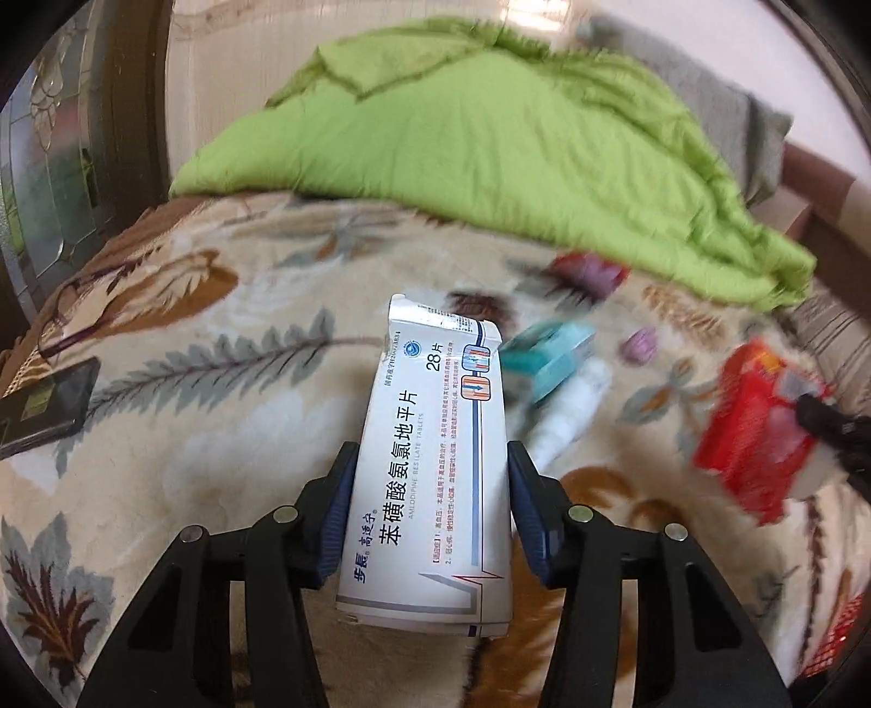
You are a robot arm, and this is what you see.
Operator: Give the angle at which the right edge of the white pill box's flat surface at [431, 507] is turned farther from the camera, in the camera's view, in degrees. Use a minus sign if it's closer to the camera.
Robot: 5
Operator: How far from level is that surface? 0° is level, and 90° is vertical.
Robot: 4°
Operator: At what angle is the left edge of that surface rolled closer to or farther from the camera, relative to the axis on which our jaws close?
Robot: closer by 4°
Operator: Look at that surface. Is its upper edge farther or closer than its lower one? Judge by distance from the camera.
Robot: farther
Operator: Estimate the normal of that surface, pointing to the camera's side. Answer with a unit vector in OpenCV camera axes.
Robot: (0.09, -0.69, -0.71)
